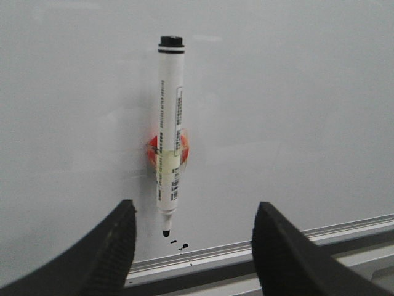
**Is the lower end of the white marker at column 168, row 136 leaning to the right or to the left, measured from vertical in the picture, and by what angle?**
2° to the left.

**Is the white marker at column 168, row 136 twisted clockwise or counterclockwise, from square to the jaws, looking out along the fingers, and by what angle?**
1° clockwise.

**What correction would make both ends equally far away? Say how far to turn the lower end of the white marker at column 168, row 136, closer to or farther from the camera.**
Turn it 22° closer to the camera.

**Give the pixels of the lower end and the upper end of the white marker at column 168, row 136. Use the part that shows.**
column 165, row 236 and column 171, row 36

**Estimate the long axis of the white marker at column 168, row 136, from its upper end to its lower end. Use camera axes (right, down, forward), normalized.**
(-0.06, 0.93, 0.37)

